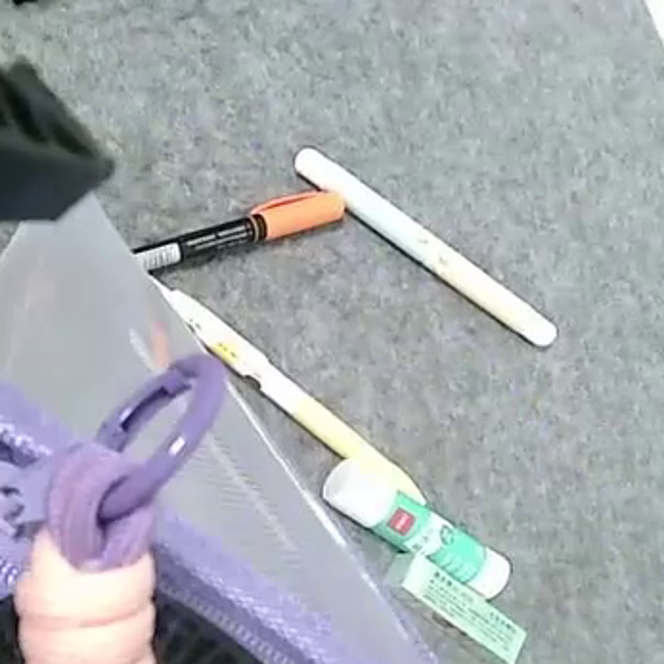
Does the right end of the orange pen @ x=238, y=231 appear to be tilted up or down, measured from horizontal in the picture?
Up
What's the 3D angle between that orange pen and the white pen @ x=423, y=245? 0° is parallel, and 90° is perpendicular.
54 deg
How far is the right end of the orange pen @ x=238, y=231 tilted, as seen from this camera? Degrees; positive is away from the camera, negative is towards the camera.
30
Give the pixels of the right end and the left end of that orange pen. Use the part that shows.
x=343, y=198 and x=137, y=263
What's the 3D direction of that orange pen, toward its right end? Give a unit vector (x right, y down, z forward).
x=0.78, y=-0.29, z=0.56
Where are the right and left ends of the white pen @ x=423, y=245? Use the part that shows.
x=552, y=341 and x=298, y=152
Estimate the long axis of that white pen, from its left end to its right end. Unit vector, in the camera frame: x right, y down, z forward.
x=0.78, y=0.56, z=0.26
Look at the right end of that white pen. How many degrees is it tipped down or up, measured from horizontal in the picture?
37 deg down
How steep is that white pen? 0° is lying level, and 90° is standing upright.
0 deg
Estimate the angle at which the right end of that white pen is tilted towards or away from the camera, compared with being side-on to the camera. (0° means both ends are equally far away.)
17 deg away
